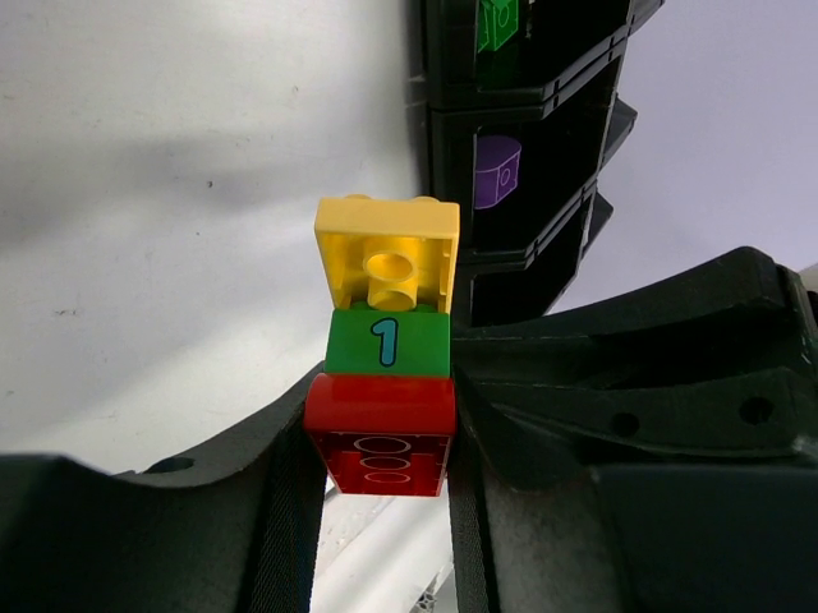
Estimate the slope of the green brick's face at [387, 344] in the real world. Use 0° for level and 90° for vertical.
81 deg

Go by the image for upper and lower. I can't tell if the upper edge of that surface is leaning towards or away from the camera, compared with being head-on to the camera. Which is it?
away

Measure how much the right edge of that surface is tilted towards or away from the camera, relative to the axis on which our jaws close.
1 deg away

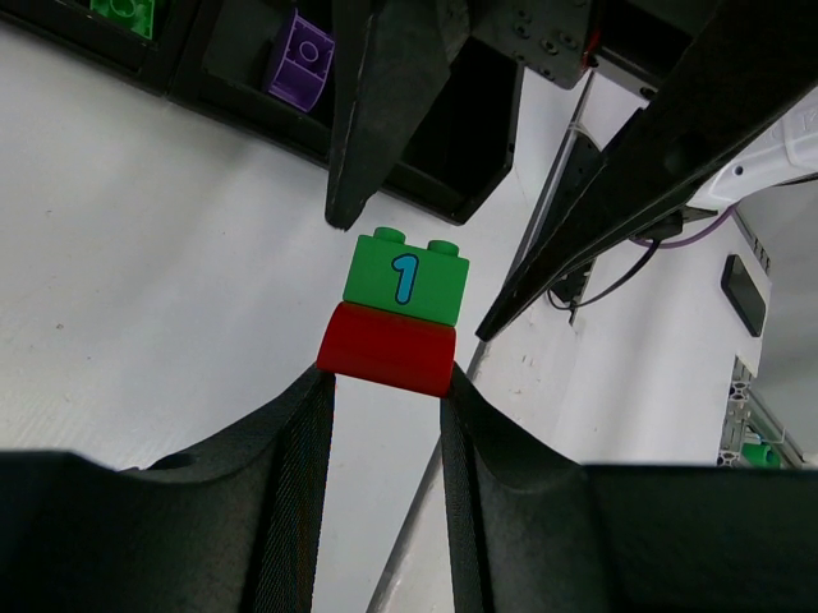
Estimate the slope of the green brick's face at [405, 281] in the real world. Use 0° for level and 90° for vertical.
34 deg

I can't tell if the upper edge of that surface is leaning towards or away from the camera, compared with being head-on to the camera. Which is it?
away

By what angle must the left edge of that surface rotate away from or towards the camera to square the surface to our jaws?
turn it 3 deg away from the camera

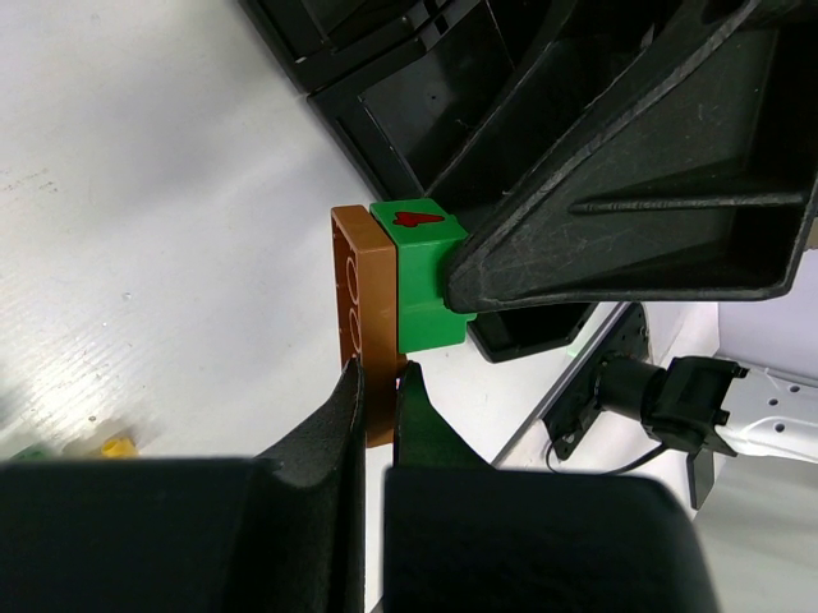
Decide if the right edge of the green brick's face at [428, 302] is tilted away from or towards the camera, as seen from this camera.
away

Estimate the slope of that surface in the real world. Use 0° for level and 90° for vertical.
26 deg

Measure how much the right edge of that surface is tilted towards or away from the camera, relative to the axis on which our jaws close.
18 deg away

